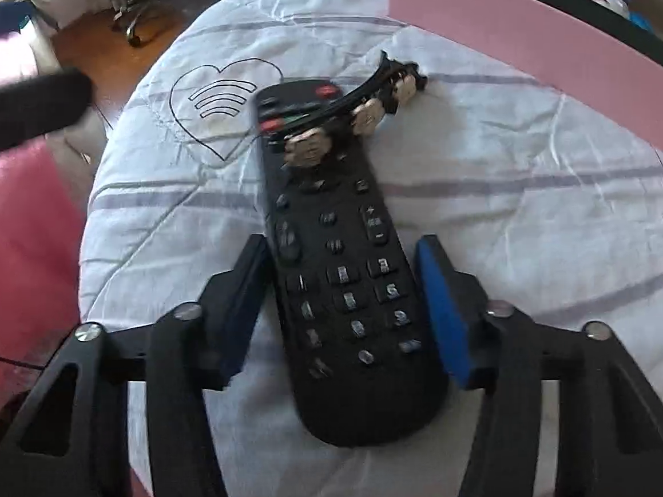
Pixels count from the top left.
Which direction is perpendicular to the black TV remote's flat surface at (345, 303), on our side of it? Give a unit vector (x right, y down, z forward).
[-0.03, -0.44, -0.90]
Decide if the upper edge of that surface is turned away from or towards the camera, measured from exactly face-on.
Away.
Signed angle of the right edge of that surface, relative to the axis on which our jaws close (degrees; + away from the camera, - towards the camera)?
-1
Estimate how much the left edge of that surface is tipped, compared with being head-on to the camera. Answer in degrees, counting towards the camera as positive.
0
